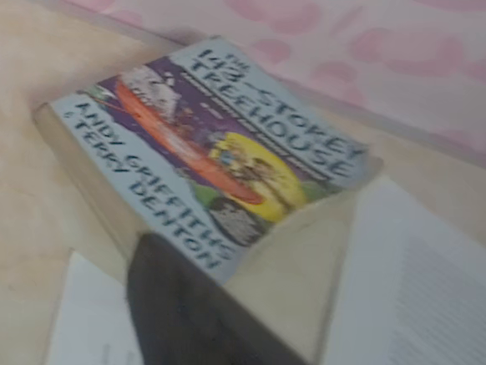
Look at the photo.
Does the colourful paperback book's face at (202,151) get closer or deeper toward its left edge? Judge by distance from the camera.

closer

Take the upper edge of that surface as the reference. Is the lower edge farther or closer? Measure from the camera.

closer

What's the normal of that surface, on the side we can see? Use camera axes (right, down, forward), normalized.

[0.50, -0.58, -0.64]

